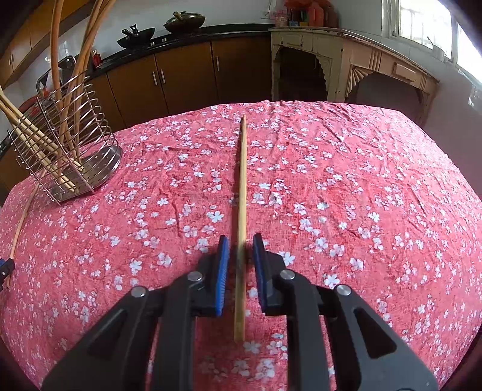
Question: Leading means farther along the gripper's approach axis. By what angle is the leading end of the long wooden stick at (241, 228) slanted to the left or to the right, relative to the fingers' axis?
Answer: Right by 2 degrees

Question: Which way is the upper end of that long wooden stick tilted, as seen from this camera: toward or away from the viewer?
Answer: Away

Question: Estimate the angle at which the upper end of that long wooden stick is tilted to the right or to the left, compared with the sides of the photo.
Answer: Right by 1 degree

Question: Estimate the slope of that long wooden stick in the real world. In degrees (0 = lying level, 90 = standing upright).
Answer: 0 degrees

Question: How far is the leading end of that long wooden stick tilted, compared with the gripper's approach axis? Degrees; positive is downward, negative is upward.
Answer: -35

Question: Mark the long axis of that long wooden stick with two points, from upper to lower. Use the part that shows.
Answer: (244, 115) and (238, 341)

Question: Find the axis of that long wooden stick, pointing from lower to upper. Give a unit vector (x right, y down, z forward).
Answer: x=0.02, y=-0.76, z=0.64

